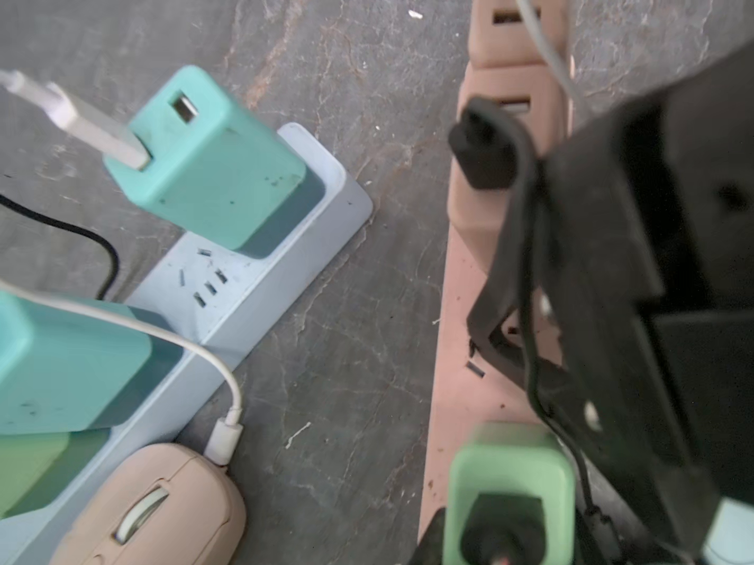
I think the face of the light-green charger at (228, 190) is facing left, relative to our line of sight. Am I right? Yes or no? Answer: no
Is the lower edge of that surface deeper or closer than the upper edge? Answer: deeper
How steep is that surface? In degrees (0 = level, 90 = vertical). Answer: 88 degrees
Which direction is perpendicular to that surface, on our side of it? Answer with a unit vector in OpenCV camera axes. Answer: [0.56, 0.63, -0.54]
